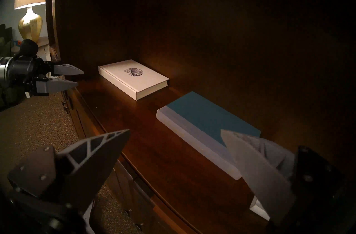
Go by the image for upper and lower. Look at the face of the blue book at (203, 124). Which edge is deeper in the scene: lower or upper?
upper
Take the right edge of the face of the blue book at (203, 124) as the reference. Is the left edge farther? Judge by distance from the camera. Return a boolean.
false
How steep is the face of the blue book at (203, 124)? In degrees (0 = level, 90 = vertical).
0 deg
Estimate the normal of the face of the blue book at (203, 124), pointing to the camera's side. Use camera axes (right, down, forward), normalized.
(0.17, -0.72, -0.67)
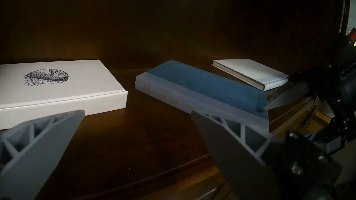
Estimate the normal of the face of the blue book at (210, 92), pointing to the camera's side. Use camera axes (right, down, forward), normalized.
(0.23, -0.83, -0.51)
